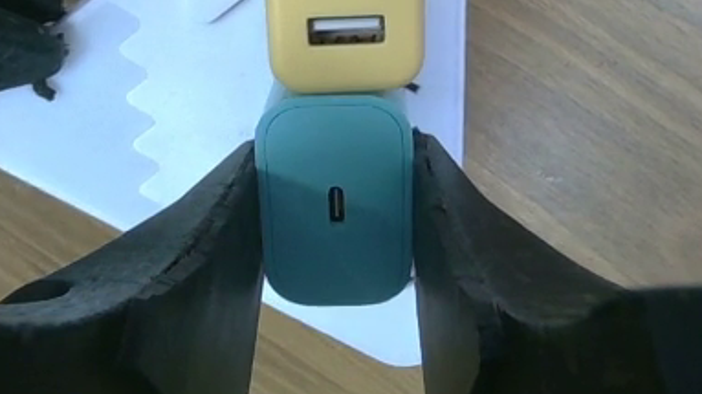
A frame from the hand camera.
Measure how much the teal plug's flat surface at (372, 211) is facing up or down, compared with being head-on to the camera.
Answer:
31° down
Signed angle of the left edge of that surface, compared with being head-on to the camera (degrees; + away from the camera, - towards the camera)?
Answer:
1
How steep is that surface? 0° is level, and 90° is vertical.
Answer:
7°
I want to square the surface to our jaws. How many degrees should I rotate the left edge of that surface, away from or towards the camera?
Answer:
turn it 1° towards the camera
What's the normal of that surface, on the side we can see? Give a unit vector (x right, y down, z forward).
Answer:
x=-0.04, y=0.51, z=-0.86
